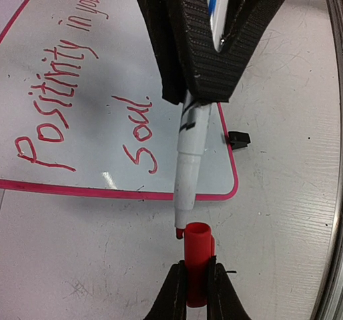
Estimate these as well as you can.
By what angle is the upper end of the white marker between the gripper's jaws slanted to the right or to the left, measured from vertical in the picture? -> 7 deg right
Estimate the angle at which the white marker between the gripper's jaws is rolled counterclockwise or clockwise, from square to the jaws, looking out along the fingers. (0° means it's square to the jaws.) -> 8 deg CW
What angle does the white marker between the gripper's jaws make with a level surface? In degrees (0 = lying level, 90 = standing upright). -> 28 deg
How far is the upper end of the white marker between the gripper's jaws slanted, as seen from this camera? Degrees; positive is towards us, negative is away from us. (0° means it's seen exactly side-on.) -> 16
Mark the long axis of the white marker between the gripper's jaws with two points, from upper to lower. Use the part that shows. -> (198, 93) and (179, 238)
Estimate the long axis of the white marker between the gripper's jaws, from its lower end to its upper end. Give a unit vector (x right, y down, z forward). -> [0.11, -0.96, -0.24]
